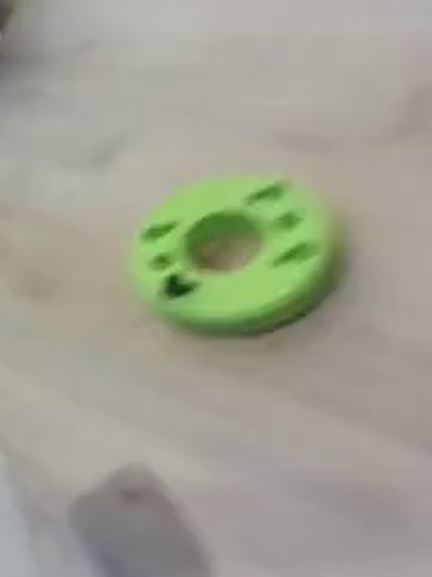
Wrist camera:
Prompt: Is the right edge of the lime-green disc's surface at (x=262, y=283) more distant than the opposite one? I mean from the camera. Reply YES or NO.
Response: NO

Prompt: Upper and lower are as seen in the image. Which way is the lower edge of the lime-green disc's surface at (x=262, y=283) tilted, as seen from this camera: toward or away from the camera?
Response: Toward the camera

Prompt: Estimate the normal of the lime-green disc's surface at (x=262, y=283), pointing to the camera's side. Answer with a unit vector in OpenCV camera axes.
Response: [-0.21, -0.51, -0.83]

